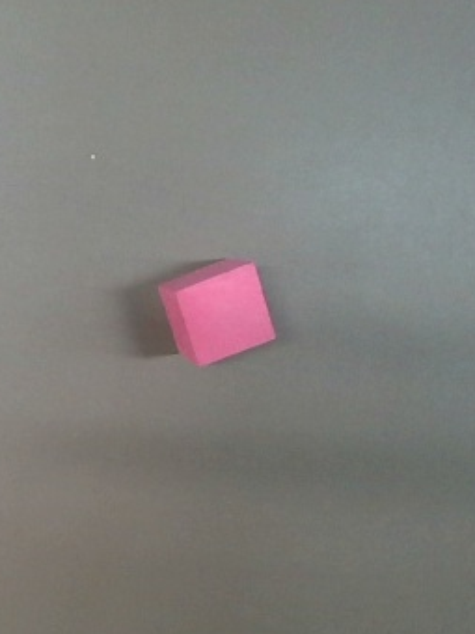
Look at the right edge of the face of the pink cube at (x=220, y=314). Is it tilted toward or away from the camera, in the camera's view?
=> Away.
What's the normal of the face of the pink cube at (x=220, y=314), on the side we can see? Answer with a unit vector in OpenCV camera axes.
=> x=0.28, y=0.10, z=-0.95
